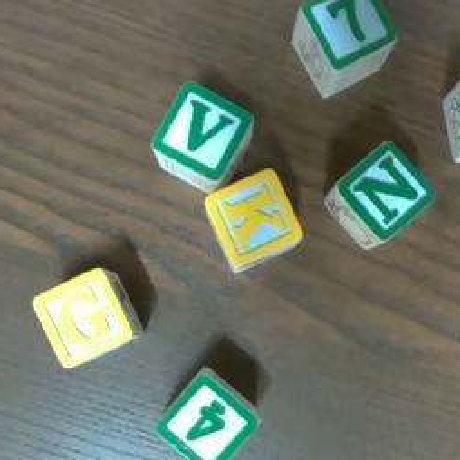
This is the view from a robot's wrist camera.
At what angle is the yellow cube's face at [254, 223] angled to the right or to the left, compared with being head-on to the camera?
Right by 3°

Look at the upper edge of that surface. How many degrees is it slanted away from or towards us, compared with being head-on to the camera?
Away by 8°

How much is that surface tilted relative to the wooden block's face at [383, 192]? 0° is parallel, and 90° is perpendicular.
2°

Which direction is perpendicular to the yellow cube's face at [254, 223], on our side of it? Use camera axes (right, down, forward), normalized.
(0.00, -0.12, -0.99)

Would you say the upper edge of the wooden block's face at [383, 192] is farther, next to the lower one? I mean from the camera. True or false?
True

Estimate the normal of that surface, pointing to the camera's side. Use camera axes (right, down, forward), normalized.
(0.01, -0.16, -0.99)

